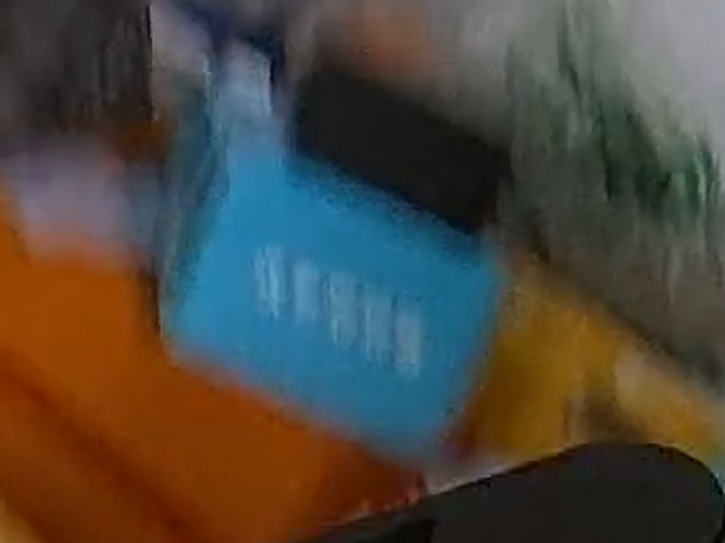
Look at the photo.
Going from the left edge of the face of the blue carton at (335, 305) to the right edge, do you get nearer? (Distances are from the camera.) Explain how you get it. Normal (right, down, forward): [0.16, 0.28, -0.95]
Result: No
